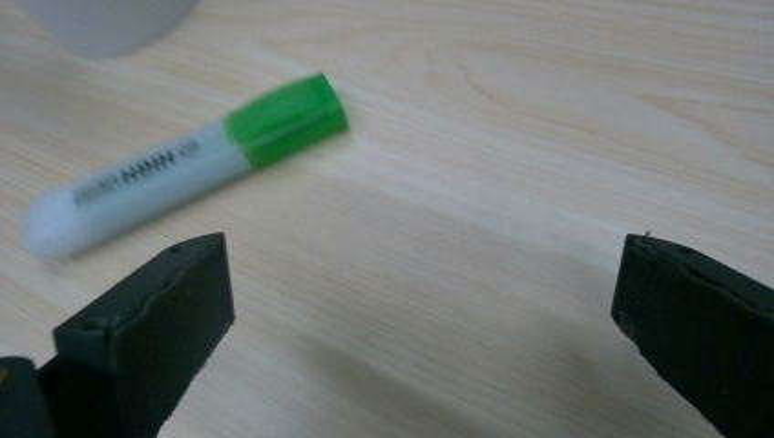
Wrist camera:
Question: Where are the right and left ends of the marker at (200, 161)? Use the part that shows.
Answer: (338, 98) and (22, 243)

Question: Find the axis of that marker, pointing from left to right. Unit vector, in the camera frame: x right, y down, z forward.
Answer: x=0.89, y=-0.44, z=0.09

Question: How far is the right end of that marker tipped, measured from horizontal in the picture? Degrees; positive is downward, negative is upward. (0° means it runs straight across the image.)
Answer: -25

